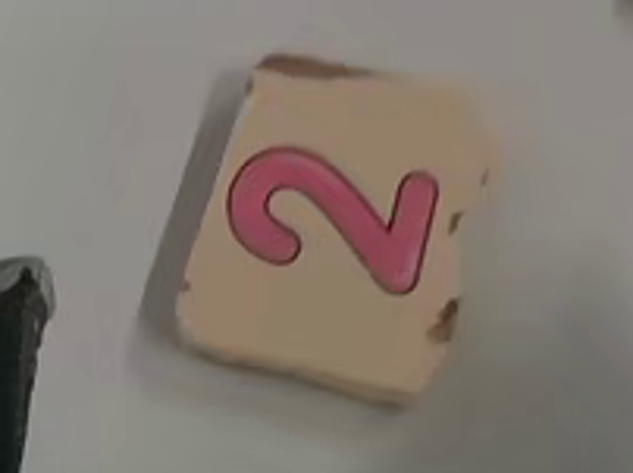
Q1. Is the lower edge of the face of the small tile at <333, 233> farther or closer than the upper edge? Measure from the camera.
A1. Closer.

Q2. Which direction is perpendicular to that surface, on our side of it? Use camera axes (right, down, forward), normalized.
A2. [0.02, -0.42, -0.91]

